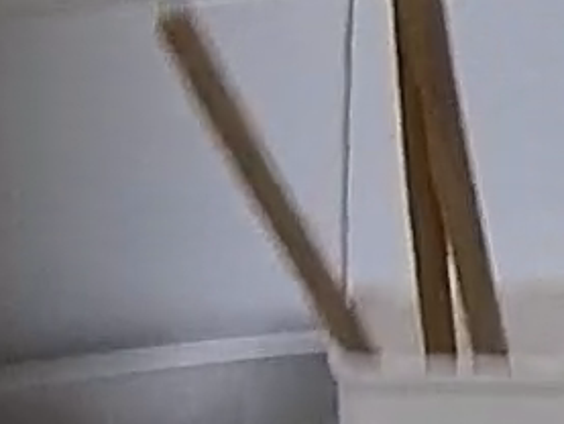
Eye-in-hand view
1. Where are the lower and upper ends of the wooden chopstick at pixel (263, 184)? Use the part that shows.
(365, 362) and (166, 7)
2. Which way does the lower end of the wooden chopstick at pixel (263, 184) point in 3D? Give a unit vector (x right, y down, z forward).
x=0.47, y=0.79, z=0.38
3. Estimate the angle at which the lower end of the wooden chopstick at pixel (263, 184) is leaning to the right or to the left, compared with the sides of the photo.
Right by 29°
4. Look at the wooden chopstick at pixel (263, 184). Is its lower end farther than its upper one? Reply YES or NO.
YES
